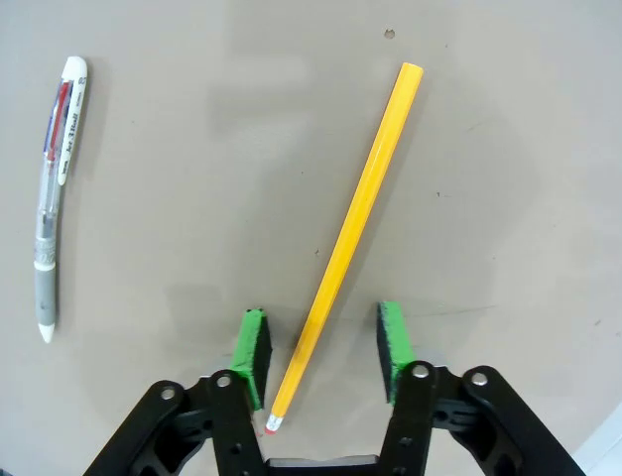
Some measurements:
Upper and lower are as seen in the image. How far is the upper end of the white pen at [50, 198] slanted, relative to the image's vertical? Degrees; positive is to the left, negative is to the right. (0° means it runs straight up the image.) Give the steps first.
Ends: upper [82, 57]; lower [46, 342]
Result: -7

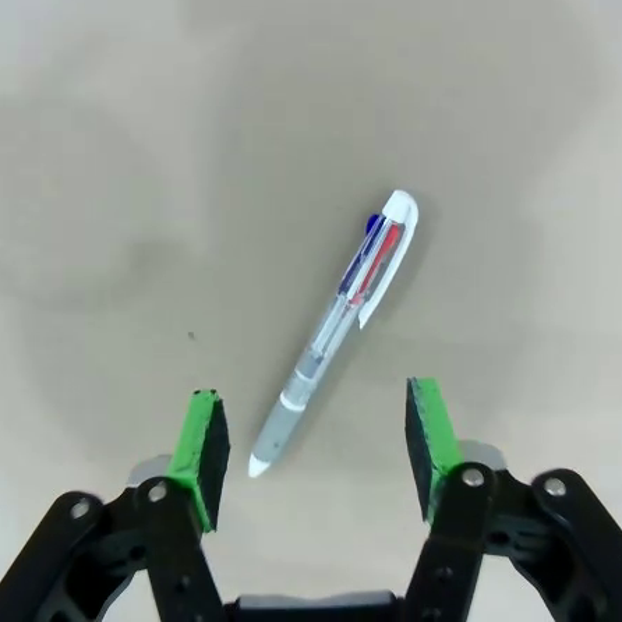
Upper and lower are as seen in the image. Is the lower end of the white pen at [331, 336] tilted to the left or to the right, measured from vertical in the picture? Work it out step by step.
Ends: lower [247, 474]; upper [414, 197]
Result: To the left

